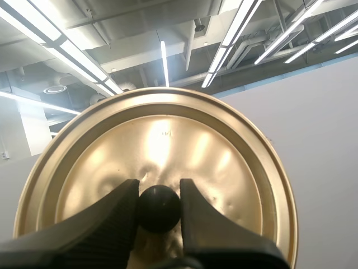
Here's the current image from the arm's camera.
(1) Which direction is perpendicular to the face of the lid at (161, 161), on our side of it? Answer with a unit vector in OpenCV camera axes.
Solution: [0.03, -0.25, -0.97]
